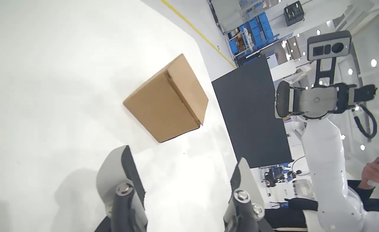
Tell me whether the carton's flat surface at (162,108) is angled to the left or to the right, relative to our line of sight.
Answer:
left
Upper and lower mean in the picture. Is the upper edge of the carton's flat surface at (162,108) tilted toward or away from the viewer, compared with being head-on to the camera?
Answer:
toward
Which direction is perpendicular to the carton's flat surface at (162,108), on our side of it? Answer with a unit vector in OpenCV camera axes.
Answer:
x=-0.20, y=0.51, z=-0.84
